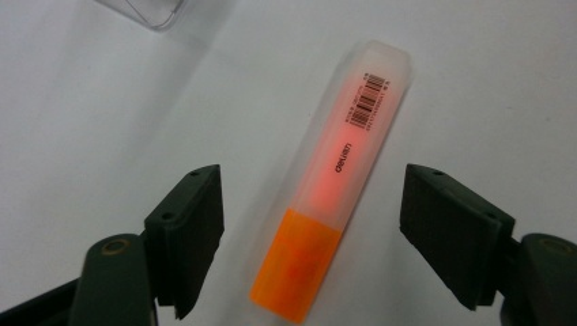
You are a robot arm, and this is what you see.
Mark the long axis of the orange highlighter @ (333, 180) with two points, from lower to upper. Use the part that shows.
(275, 312) and (390, 46)
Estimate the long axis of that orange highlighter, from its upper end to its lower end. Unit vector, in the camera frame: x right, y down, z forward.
x=-0.41, y=0.91, z=-0.09
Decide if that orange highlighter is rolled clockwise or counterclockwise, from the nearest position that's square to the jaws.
clockwise
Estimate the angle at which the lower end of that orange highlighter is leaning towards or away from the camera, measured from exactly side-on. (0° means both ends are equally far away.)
7° towards
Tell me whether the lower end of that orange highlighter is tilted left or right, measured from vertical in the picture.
left
